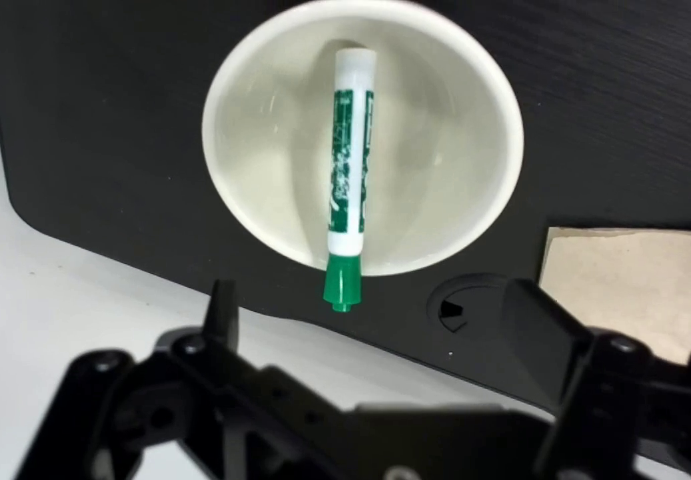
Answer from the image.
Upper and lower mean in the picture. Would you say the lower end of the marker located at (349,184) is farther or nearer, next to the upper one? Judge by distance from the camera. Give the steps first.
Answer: Ends: lower (340,311); upper (360,48)
Axis, upper to lower (right, down, forward): x=-0.07, y=0.96, z=0.28
Result: farther
